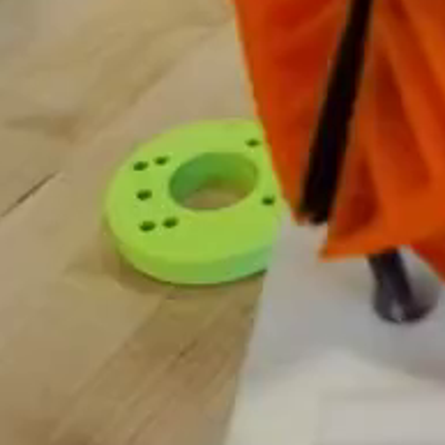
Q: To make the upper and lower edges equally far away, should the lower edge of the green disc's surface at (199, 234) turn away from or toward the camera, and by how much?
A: turn it away from the camera by 43°
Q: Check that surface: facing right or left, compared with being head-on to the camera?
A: left
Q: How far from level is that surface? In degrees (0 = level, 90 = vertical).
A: 2°
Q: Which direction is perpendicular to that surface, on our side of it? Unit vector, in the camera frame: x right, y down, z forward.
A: [-0.15, -0.68, -0.71]
